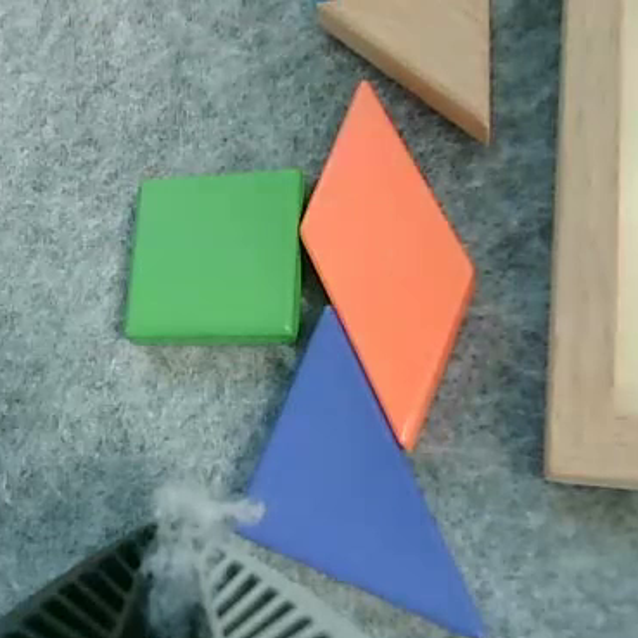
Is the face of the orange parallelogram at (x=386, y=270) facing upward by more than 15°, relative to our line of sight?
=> Yes
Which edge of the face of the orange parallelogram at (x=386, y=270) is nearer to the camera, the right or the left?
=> Right
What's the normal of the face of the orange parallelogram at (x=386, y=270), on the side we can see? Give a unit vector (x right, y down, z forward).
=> (-0.20, -0.33, -0.92)
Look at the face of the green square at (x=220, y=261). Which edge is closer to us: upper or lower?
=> Lower
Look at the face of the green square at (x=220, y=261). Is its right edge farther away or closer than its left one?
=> Closer
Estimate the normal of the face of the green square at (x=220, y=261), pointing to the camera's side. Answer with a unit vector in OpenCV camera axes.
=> (-0.21, -0.32, -0.92)
